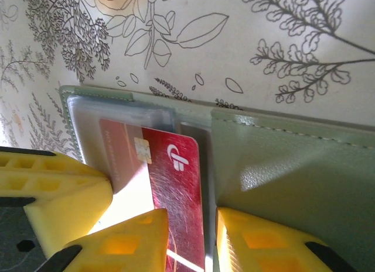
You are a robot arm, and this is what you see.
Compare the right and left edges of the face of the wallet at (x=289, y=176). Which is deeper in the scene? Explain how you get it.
Normal (right, down, forward): x=-0.57, y=0.35, z=-0.74
Result: left
